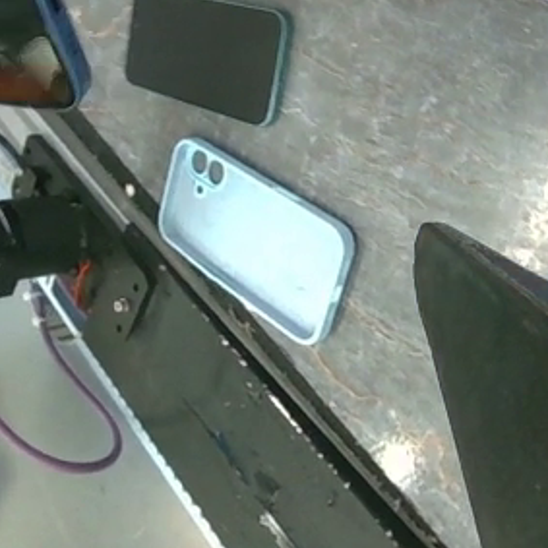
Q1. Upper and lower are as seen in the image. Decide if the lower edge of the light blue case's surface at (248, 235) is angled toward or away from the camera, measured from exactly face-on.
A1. Away

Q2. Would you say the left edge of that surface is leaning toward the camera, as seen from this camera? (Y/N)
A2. N

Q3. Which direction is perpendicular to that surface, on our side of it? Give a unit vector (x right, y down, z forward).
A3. x=-0.68, y=0.14, z=-0.72

